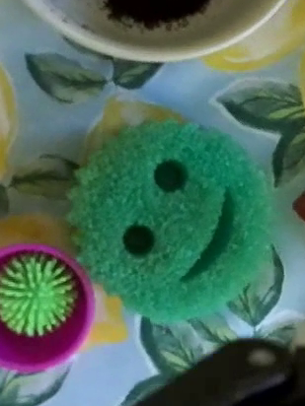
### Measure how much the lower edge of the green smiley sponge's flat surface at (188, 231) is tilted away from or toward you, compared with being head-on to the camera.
0 deg.

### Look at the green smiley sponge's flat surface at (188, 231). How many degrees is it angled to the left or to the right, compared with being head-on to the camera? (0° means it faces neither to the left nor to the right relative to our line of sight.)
Right by 3 deg.

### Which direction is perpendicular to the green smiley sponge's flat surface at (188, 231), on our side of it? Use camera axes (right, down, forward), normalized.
x=0.00, y=-0.03, z=-1.00

